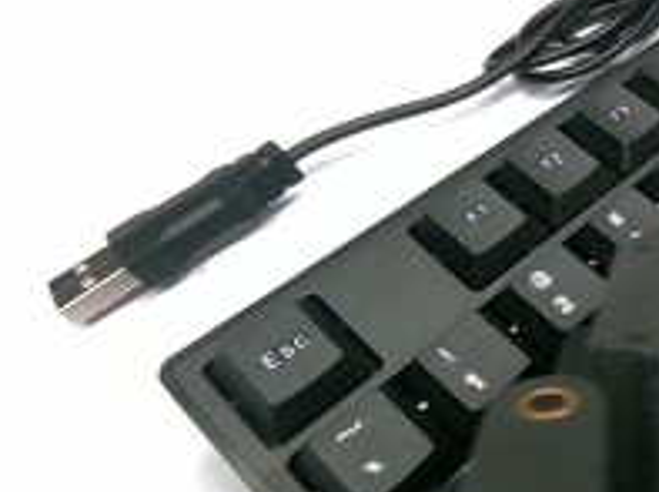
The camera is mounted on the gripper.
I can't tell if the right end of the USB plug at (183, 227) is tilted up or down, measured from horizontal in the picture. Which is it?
up
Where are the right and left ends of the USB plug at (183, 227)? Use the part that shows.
(287, 156) and (61, 309)
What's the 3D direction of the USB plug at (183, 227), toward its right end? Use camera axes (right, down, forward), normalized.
(0.76, -0.64, 0.09)
